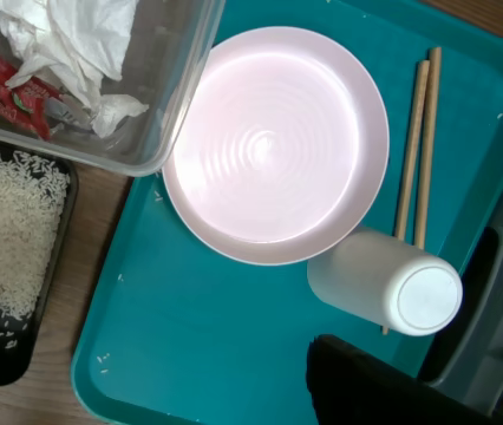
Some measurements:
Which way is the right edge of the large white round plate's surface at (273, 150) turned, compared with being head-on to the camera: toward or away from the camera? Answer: away from the camera
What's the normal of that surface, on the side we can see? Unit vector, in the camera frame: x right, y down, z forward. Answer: [0.39, 0.13, -0.91]
